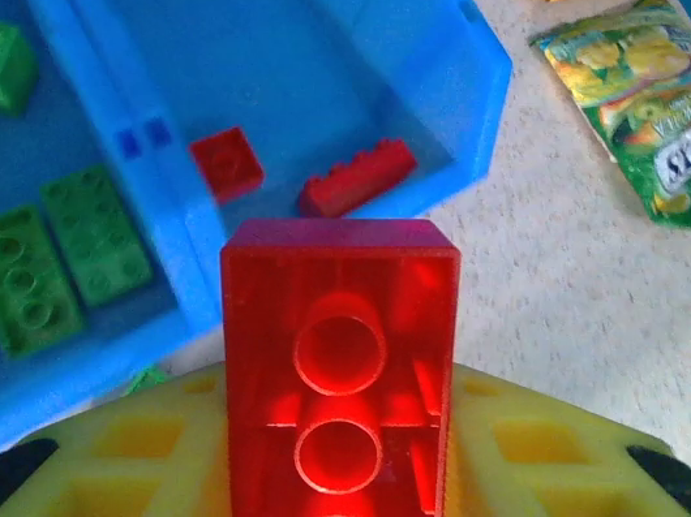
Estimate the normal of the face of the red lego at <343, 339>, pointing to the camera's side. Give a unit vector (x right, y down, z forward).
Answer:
[0.06, 0.19, -0.98]
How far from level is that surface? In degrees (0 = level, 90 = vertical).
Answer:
25 degrees
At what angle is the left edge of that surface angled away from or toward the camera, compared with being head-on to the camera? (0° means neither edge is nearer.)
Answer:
3 degrees toward
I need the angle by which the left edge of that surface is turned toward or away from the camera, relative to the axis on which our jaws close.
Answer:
3 degrees toward
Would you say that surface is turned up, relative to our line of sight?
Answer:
no
